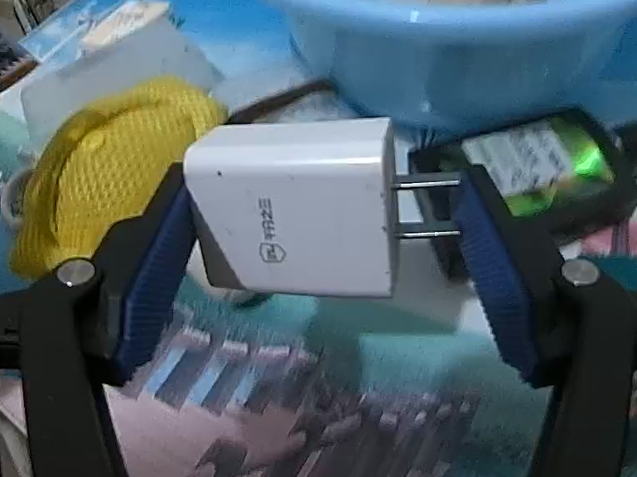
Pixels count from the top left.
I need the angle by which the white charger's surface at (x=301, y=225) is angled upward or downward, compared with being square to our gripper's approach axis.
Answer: Upward by 5 degrees
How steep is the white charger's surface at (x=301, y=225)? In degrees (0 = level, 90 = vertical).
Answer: 65 degrees
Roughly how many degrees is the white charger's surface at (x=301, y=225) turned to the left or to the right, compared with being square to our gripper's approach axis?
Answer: To the left by 12 degrees
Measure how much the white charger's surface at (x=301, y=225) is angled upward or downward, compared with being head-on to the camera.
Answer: Downward by 31 degrees
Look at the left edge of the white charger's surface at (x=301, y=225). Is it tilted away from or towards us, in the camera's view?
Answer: Away from us
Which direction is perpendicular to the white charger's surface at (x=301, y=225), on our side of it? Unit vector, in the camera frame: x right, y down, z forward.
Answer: (-0.22, 0.52, -0.83)
